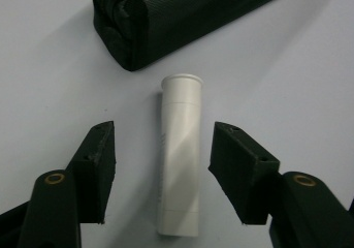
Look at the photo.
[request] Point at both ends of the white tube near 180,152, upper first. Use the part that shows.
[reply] 179,74 and 180,236
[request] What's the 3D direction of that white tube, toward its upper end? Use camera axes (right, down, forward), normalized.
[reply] x=0.00, y=-0.96, z=0.27
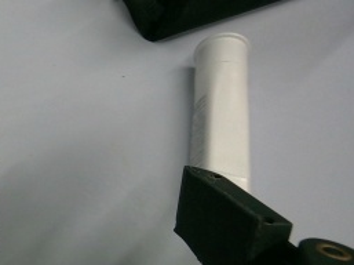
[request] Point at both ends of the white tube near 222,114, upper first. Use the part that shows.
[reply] 223,33 and 221,189
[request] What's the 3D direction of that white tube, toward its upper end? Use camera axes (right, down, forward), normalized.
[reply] x=0.04, y=-0.88, z=0.48
